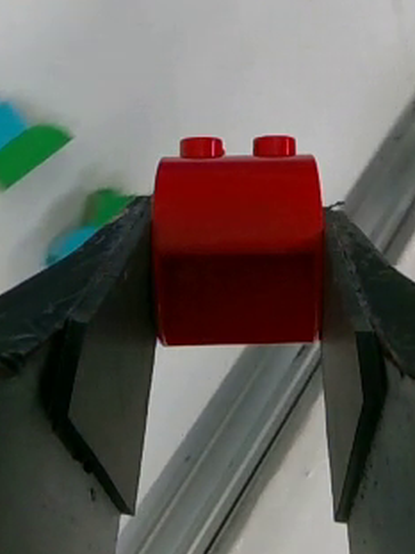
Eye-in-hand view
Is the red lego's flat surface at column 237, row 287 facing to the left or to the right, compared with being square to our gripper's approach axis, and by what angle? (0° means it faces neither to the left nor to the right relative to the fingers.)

Right by 4 degrees.

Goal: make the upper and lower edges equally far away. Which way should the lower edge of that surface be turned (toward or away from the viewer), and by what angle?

Turn it toward the viewer by 35 degrees.

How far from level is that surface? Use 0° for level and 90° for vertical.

41 degrees.

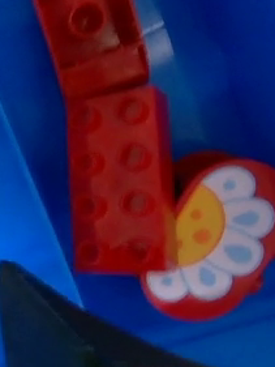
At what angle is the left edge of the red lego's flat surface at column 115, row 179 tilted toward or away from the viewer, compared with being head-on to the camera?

Away by 2 degrees.

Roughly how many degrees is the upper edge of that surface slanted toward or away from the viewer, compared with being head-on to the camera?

Away by 3 degrees.

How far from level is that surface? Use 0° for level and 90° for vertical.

17 degrees.

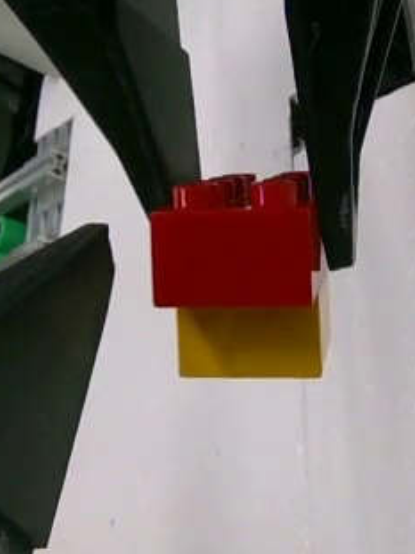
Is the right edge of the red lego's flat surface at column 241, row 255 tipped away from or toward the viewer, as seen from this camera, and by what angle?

Toward by 11 degrees.

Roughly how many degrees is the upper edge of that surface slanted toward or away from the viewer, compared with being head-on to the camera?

Toward by 7 degrees.

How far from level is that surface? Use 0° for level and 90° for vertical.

41 degrees.

